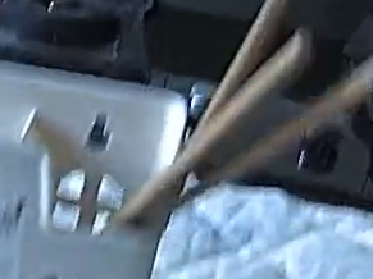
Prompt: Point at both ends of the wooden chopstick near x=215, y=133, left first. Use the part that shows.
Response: x=116, y=229 and x=311, y=36

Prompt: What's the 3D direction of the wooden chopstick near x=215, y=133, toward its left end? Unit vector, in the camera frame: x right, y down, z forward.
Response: (-0.47, 0.48, 0.74)

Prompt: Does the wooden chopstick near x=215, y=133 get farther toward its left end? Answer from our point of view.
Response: yes

